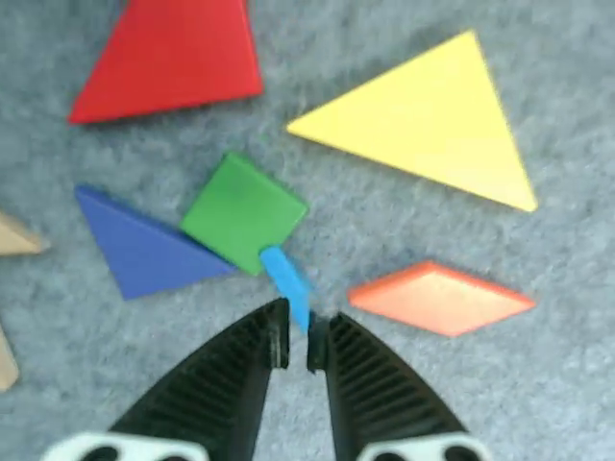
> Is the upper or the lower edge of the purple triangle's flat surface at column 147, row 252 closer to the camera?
the upper edge
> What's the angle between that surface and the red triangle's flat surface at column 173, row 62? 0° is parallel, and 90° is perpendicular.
0 deg
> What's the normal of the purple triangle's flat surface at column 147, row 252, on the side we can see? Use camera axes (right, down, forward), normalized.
(-0.02, 0.32, -0.95)
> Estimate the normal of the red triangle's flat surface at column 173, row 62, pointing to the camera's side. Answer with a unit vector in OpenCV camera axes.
(-0.03, 0.32, -0.95)
